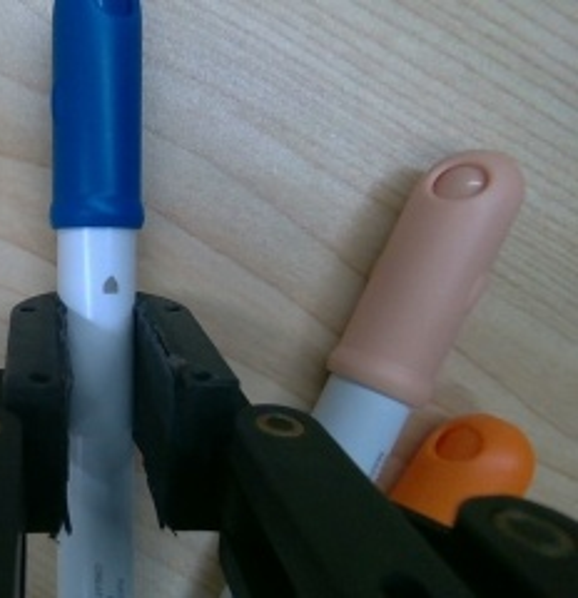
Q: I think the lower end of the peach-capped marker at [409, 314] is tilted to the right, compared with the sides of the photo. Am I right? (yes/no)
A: no
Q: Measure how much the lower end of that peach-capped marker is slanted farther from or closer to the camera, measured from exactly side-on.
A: closer to the camera by 7 deg
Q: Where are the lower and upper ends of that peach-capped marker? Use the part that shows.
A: [336, 458] and [491, 151]
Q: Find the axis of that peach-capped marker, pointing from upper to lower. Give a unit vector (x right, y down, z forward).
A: (-0.40, 0.91, -0.06)
